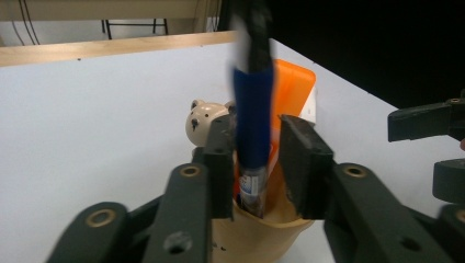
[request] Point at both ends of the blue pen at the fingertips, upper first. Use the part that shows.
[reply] (255, 0) and (251, 215)
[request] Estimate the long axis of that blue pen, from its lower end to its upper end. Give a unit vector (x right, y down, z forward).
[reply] (-0.03, -0.87, -0.50)
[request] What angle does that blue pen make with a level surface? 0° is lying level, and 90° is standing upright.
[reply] 73°
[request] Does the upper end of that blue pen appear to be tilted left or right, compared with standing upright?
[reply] left
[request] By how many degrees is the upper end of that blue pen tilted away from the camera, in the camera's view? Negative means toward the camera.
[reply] -31
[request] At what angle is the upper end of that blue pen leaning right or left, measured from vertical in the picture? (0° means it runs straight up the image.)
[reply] 1° right
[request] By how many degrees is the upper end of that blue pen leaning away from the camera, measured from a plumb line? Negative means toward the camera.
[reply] 7
